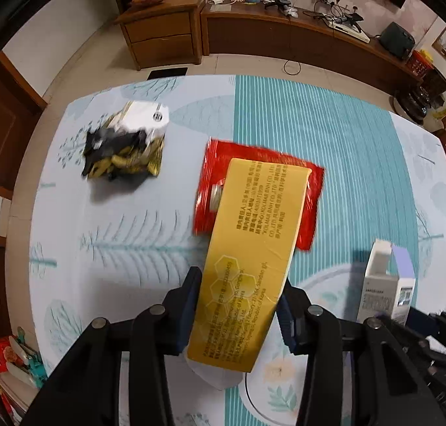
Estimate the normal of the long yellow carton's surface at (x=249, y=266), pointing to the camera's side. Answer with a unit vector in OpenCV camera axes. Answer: (-0.23, -0.12, -0.97)
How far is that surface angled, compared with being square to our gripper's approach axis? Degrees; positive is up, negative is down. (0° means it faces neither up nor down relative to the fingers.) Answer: 20
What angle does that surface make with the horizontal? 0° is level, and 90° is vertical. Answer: 14°
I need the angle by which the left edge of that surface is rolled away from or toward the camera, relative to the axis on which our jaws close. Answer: Away by 11°
